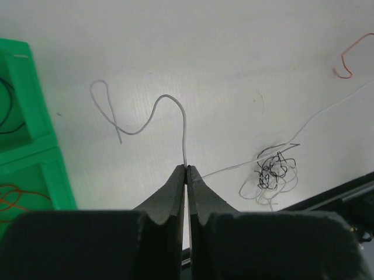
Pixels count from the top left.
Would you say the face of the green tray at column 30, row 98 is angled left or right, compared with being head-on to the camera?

Right

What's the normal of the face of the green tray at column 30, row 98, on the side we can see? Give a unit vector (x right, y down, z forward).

x=0.84, y=-0.03, z=-0.54

